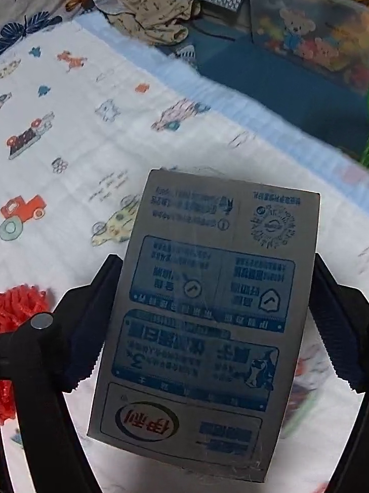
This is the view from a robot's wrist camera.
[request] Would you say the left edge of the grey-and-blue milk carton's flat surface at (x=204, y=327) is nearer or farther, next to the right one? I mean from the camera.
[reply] farther
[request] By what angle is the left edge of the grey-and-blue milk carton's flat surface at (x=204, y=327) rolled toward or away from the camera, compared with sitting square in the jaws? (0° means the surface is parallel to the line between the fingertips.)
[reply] away from the camera by 8 deg
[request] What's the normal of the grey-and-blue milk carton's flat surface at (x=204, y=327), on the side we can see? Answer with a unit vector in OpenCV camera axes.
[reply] x=-0.20, y=-0.29, z=-0.94
